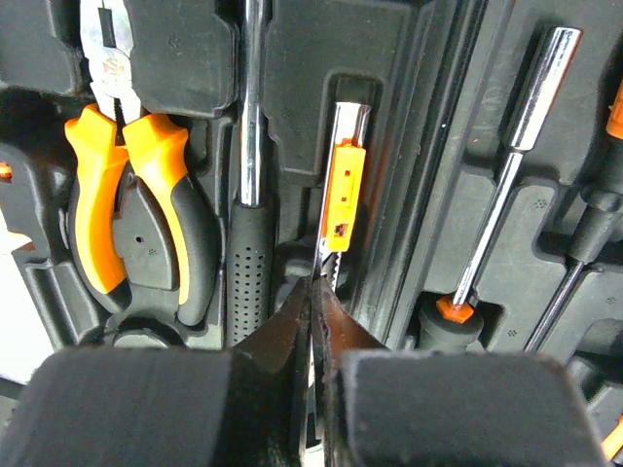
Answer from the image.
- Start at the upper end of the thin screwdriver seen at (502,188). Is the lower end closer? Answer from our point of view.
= No.
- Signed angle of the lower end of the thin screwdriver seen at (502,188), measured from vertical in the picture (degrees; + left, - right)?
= 21
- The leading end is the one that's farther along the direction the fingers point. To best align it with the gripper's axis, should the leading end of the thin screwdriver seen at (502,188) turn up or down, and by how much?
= Turn it 71 degrees down.
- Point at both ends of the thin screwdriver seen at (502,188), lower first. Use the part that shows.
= (451,321) and (564,27)
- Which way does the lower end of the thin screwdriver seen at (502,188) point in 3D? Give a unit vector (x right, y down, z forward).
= [-0.09, 0.86, 0.51]
